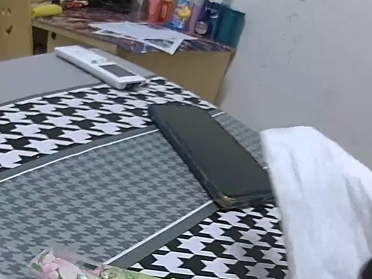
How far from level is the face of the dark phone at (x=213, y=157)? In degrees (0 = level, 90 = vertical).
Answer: 1 degree
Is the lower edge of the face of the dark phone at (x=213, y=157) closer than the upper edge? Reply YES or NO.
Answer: YES
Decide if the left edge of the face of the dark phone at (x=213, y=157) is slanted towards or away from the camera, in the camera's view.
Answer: towards
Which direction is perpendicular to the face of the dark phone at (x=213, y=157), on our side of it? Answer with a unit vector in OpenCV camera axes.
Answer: (0.28, -0.83, -0.48)
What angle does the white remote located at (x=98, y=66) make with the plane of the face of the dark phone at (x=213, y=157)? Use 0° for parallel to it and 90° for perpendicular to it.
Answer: 1 degree
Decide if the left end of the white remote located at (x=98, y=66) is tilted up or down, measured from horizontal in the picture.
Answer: up
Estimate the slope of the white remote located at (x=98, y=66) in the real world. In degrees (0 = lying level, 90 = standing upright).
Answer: 0 degrees
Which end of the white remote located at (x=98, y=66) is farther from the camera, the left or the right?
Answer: left
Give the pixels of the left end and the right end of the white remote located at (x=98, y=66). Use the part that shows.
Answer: (x=56, y=46) and (x=140, y=87)
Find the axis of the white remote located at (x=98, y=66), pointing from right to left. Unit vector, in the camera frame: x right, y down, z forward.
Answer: (-0.74, -0.51, 0.44)
